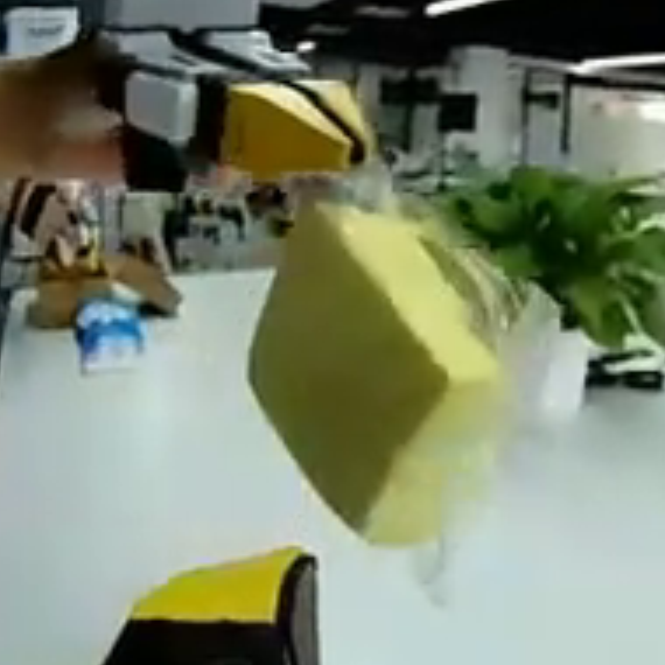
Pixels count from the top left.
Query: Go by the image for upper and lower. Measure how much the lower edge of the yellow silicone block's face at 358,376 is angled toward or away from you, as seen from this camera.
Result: 0°
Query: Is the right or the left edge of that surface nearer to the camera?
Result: right
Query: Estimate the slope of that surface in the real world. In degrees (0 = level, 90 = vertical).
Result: 77°
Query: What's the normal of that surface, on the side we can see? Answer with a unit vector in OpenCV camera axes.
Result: (-0.78, -0.04, -0.63)
